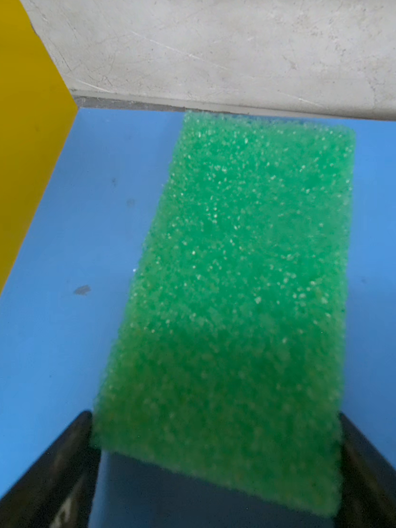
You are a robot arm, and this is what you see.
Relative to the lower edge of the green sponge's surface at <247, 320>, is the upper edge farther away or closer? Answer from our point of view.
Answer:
Farther away.
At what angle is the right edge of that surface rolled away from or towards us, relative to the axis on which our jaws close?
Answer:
Towards by 4 degrees.
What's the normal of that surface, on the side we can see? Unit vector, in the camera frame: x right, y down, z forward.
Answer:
[-0.10, -0.40, -0.91]
